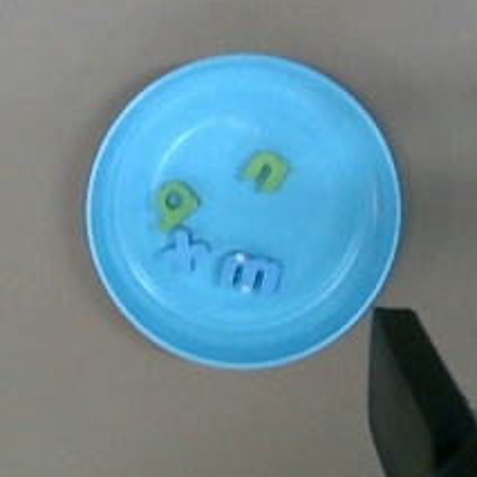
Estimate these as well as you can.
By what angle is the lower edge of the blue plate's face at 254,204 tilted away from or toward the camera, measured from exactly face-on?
10 degrees away

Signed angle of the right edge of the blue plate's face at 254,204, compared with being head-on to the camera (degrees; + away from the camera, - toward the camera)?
7

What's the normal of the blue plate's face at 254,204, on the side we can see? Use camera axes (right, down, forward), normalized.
[0.10, 0.22, -0.97]

